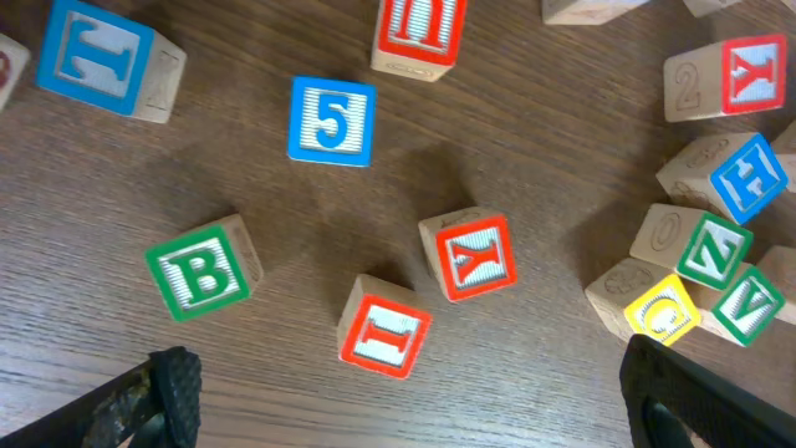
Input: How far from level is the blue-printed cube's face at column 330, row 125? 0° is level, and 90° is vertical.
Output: 1 degree
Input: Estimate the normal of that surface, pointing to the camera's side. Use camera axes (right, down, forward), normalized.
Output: [0.13, 0.15, -0.98]
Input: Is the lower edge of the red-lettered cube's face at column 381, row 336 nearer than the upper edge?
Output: No
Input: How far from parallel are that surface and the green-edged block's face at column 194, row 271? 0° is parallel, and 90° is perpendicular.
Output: 0 degrees
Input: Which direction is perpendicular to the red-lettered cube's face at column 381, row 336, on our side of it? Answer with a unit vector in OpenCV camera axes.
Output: [0.14, 0.14, -0.98]
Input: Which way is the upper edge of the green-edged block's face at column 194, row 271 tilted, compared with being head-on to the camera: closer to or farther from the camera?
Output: Closer to the camera
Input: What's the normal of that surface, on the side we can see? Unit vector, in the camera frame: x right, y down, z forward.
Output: [0.14, 0.14, -0.98]
